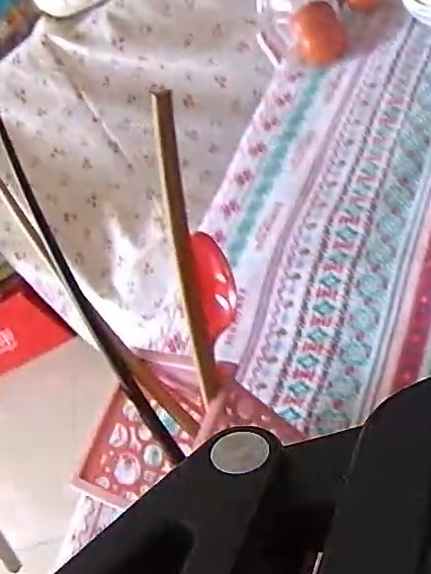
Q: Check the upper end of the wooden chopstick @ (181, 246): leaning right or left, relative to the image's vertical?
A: Left
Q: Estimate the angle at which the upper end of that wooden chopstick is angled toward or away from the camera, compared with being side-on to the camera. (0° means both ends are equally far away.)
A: 27° toward the camera
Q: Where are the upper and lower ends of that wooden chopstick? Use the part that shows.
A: (161, 86) and (215, 404)
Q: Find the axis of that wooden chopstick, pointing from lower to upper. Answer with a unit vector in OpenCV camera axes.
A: x=-0.13, y=-0.86, z=-0.49
